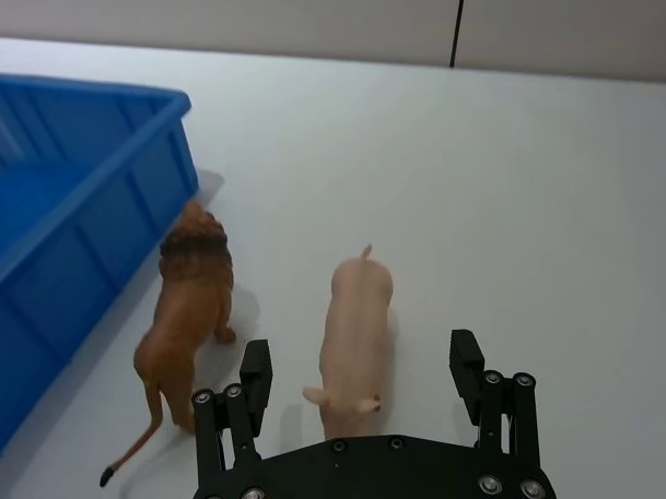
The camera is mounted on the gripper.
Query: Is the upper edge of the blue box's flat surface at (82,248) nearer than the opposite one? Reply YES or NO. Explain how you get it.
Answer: Normal (right, down, forward): [0.97, 0.21, -0.12]
Result: YES
